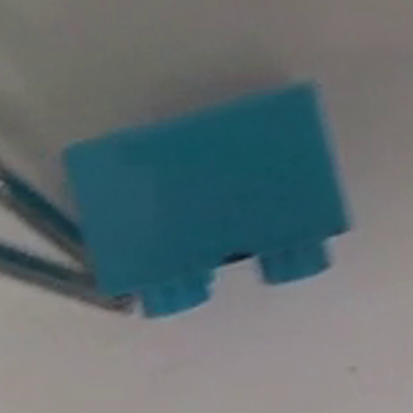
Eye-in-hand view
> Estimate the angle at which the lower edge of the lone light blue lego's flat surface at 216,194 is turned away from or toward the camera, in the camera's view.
Away from the camera by 4 deg.
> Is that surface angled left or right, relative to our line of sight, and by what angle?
0 deg.
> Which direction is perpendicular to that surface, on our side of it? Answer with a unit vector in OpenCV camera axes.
(-0.01, 0.08, -1.00)
